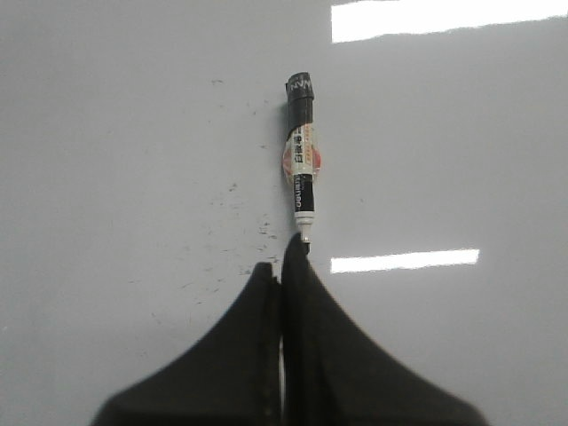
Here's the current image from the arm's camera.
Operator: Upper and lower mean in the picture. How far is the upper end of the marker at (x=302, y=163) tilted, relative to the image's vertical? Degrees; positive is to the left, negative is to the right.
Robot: 2
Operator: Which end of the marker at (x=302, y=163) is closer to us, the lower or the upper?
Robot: The lower end
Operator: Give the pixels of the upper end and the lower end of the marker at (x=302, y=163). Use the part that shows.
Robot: (x=298, y=72) and (x=306, y=252)
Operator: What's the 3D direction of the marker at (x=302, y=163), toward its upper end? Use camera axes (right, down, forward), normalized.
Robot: (-0.03, -0.99, 0.16)
